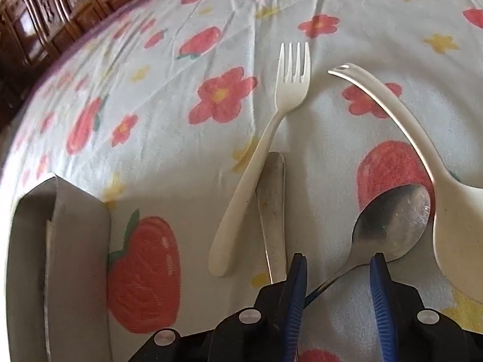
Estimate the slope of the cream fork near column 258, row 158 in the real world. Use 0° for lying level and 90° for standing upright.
0°
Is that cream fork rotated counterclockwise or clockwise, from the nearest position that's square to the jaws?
clockwise
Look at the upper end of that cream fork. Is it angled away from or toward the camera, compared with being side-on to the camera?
away
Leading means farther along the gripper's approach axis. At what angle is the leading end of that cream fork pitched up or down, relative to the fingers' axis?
up by 55°
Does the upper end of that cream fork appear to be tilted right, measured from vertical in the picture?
yes
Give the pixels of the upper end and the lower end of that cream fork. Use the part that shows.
column 313, row 45 and column 214, row 275
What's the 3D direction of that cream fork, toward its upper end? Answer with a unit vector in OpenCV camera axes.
[0.37, -0.89, 0.27]
